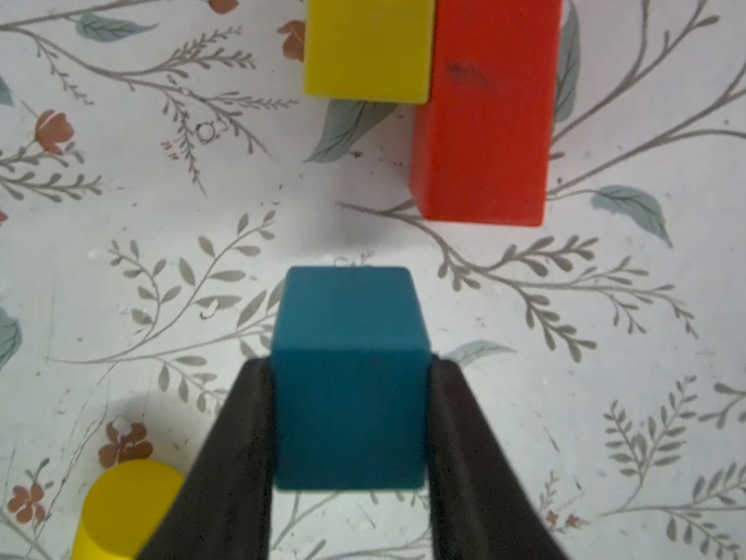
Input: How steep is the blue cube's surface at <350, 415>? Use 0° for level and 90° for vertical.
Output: 1 degree
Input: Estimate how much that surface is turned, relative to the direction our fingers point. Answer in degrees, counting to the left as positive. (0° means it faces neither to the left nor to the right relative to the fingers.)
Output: 0
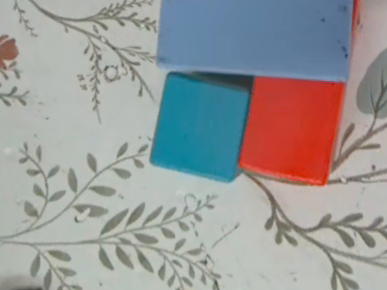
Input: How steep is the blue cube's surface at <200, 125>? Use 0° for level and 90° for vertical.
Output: 0 degrees
